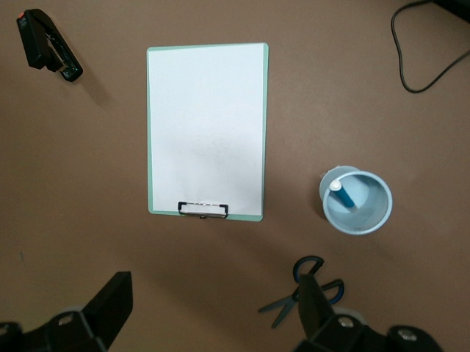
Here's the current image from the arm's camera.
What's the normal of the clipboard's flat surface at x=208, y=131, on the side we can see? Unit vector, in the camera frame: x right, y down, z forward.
x=-0.20, y=0.09, z=-0.98
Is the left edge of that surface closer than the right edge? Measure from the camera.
Nope.
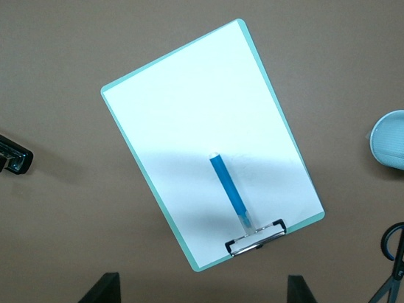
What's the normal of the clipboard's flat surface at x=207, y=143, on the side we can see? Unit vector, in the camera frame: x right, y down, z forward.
x=-0.10, y=0.08, z=-0.99
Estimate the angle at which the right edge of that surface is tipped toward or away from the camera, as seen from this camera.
Toward the camera by 5 degrees.
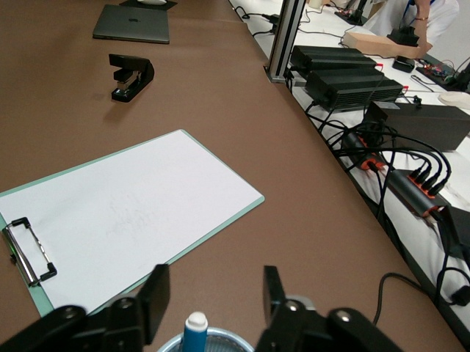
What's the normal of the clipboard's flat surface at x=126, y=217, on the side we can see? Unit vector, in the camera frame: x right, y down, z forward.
x=0.16, y=-0.73, z=-0.66
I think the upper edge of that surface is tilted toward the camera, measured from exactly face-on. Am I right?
Nope.
